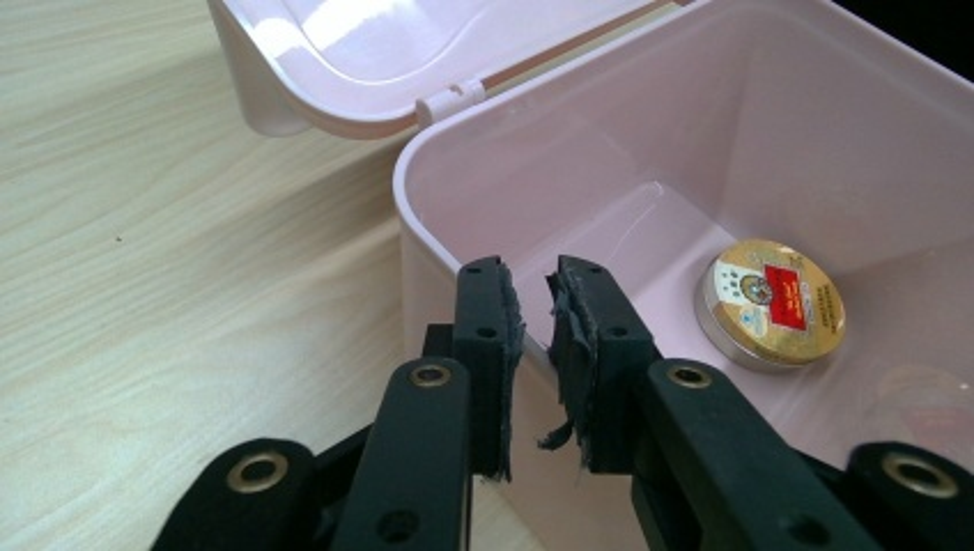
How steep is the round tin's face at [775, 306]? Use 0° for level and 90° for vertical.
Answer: 3 degrees
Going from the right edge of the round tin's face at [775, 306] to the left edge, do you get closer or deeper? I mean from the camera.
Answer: Closer
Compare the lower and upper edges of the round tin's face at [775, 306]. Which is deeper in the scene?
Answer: Upper
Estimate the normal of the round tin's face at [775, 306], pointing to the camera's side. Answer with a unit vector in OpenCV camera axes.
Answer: x=0.09, y=-0.50, z=-0.86
